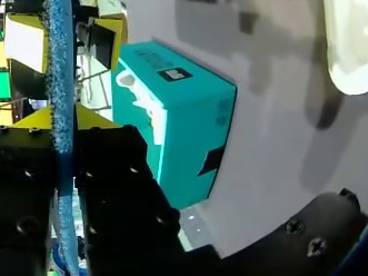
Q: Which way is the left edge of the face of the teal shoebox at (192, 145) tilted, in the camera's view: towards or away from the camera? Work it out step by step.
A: Normal (right, down, forward): x=0.50, y=0.54, z=-0.68
Result: towards the camera
